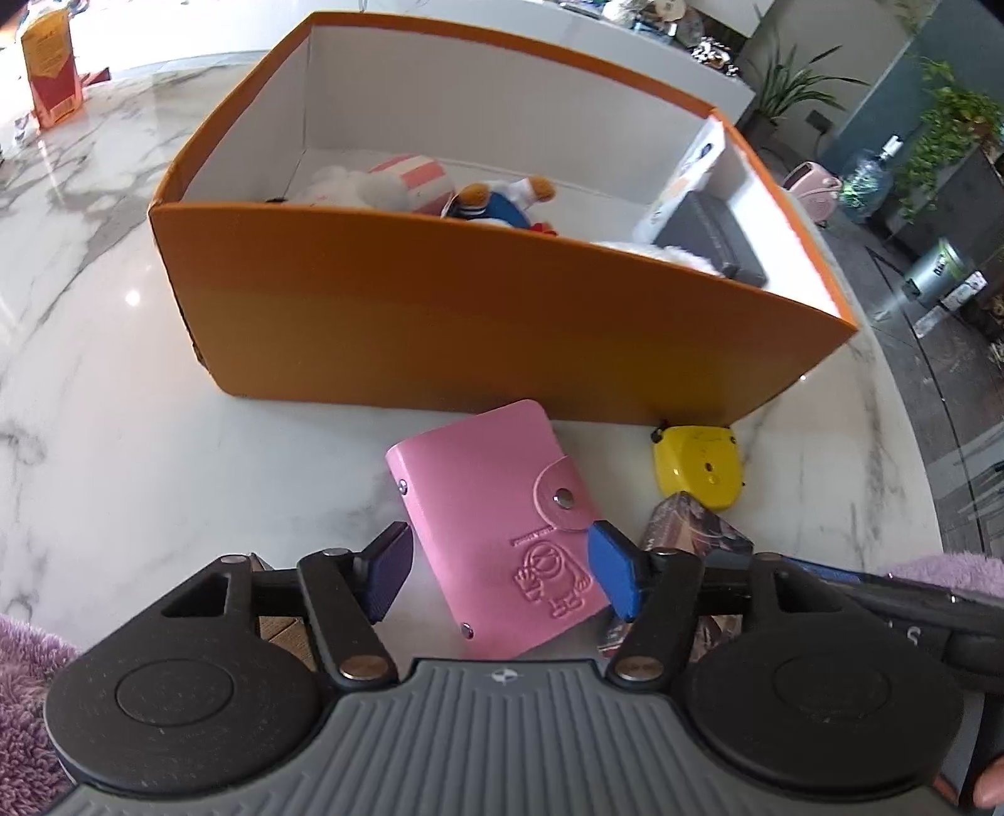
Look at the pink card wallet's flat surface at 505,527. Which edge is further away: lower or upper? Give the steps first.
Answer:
Normal (right, down, forward): (0.21, -0.44, -0.87)
Result: Upper
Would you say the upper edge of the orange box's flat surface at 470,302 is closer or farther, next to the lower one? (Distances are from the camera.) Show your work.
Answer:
Normal (right, down, forward): (0.07, 0.88, -0.46)
Result: Closer
